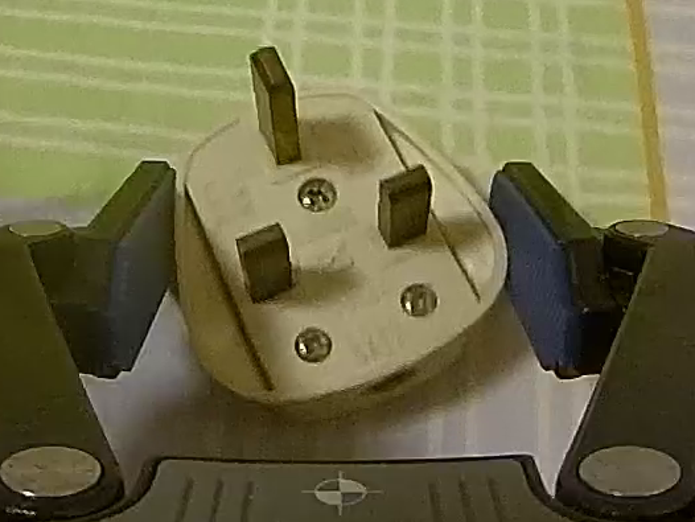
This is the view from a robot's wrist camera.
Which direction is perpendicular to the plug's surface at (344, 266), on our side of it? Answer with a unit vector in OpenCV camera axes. x=-0.01, y=-0.38, z=-0.92
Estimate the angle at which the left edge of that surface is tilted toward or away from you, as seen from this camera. away from me by 1°
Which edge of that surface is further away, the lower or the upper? the upper edge
